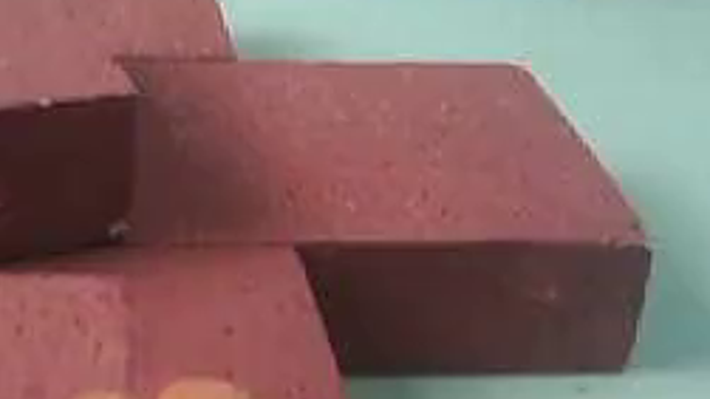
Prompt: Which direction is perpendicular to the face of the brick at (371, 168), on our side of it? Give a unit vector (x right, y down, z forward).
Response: x=0.13, y=-0.84, z=-0.53

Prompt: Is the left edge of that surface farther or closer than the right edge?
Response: closer

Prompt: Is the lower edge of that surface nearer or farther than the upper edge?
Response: nearer

